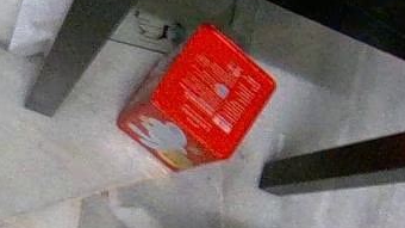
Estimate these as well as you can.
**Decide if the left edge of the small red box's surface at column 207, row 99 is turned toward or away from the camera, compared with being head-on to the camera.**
Toward

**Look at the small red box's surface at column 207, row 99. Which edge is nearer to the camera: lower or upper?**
Lower

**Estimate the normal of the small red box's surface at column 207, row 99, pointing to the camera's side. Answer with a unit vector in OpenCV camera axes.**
(0.41, -0.12, -0.90)

